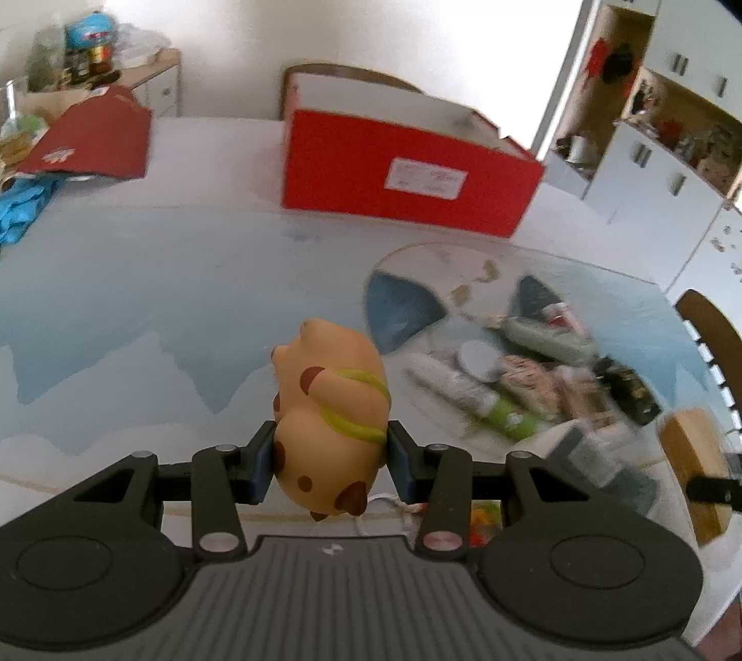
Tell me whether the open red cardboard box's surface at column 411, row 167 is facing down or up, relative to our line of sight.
Down

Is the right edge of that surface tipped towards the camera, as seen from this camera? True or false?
False

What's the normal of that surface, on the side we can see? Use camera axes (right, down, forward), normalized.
x=0.14, y=0.79, z=-0.59

